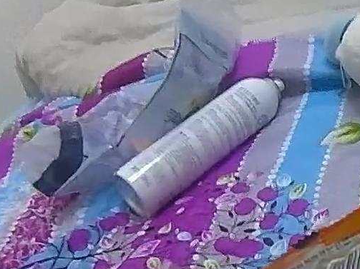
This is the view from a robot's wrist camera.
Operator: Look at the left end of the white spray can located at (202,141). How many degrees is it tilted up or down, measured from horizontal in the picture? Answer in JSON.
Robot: {"direction": "down", "degrees": 39}
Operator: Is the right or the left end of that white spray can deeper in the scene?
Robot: right
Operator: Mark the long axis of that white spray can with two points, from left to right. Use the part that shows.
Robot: (127,204) and (280,81)
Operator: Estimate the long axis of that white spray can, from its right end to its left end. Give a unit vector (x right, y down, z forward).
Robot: (-0.72, 0.55, -0.41)
